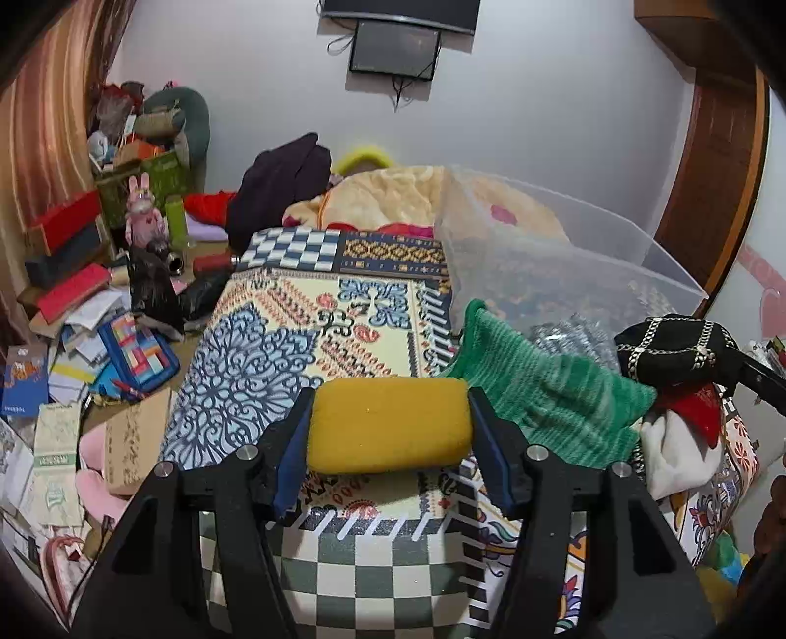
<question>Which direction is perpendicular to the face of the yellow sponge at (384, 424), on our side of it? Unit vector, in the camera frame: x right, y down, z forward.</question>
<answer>[0.09, -0.60, -0.79]</answer>
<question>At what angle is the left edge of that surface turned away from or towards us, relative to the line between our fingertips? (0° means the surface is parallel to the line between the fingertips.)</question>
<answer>Towards by 5 degrees.</answer>
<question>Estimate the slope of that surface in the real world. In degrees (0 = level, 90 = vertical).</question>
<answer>11 degrees.</answer>
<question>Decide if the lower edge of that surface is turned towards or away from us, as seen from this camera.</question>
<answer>Towards.</answer>
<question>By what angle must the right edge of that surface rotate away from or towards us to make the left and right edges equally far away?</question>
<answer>Turn it towards us by 4 degrees.</answer>
